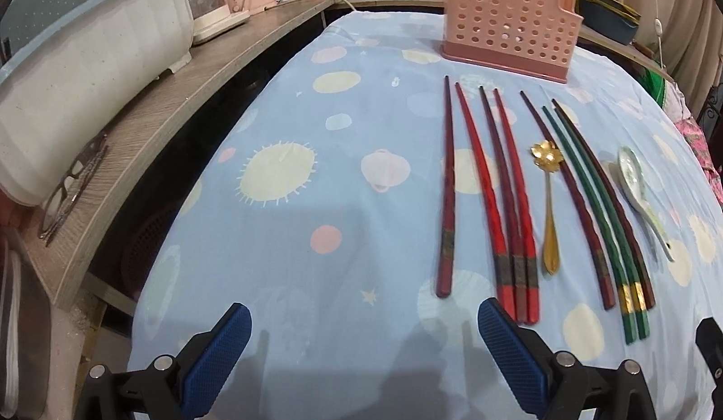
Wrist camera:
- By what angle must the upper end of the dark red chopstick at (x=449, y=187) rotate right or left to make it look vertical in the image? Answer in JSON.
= {"turn": "left", "degrees": 1}
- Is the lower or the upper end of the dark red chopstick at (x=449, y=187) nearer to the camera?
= lower
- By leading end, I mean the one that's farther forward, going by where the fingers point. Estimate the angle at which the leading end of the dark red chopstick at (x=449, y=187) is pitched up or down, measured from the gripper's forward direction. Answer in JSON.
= {"direction": "up", "degrees": 42}
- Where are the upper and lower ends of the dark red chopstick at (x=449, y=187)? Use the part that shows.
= (x=445, y=76) and (x=443, y=298)
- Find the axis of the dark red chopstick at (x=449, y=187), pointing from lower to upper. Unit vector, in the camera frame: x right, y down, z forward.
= (0.21, -0.80, 0.57)
